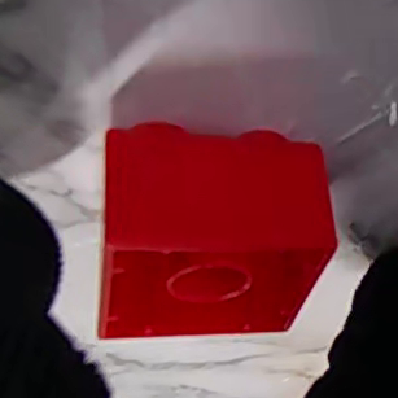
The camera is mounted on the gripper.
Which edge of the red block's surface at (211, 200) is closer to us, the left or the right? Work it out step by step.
Normal (right, down, forward): x=0.13, y=-0.58, z=-0.80
Result: The left edge.

